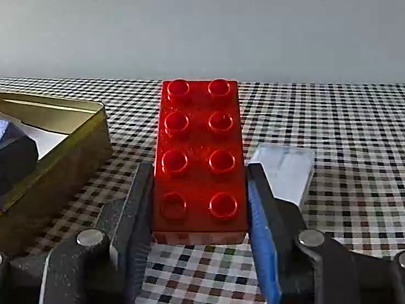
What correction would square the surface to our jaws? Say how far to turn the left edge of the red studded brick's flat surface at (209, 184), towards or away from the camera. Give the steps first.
Normal (right, down, forward): (-0.03, -0.45, -0.89)
Line between the fingertips: (1.00, 0.00, 0.02)
Result: turn it 3° towards the camera
